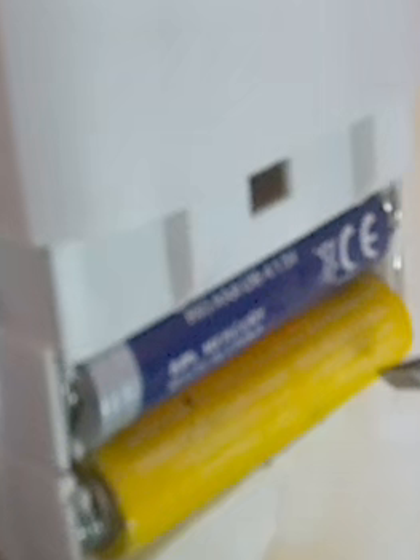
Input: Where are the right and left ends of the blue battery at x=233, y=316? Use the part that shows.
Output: x=403, y=208 and x=61, y=424
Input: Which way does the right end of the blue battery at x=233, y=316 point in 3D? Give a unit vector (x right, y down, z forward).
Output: x=0.72, y=-0.40, z=0.57
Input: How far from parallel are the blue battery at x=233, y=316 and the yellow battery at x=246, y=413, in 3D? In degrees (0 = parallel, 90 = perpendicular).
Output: 2 degrees
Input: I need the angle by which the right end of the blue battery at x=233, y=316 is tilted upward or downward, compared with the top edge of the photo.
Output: upward by 32 degrees
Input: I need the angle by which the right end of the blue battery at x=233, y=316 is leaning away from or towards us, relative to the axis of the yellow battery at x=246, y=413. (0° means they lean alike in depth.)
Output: away from us by 2 degrees
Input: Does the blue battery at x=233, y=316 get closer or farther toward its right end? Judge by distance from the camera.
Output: farther
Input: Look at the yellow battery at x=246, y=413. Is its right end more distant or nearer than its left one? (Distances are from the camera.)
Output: more distant
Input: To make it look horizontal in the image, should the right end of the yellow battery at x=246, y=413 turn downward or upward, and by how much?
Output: turn it downward by 36 degrees
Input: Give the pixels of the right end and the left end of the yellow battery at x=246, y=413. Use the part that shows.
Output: x=402, y=301 and x=87, y=527
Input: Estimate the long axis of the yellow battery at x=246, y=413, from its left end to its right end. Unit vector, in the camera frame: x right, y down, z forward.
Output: x=0.73, y=-0.41, z=0.55
